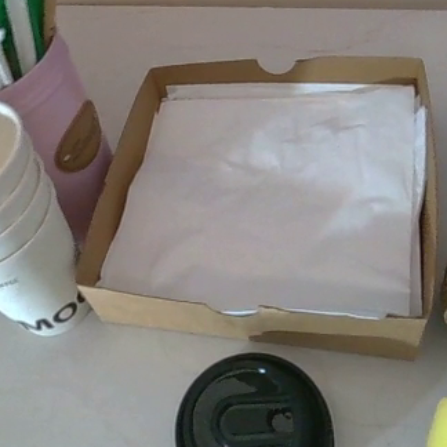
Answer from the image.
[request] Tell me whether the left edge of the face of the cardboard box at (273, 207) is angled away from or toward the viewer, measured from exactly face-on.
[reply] Away
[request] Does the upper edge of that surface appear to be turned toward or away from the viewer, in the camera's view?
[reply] Away
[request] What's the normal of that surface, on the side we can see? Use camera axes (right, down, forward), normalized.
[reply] [-0.19, -0.55, -0.82]
